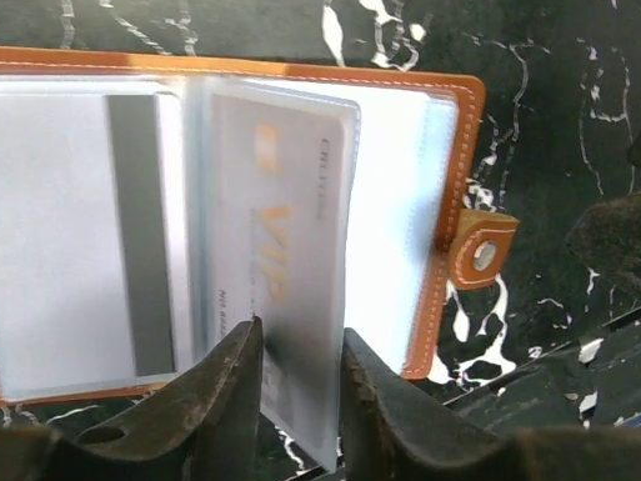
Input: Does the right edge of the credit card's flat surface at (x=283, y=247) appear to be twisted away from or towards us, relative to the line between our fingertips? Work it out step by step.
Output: Normal (right, down, forward): (-0.73, 0.18, -0.66)
Line between the fingertips: (1.00, 0.00, 0.03)
Result: towards
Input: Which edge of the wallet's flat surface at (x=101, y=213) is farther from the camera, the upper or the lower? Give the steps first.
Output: Normal (right, down, forward): (0.25, 0.32, -0.91)
Result: lower
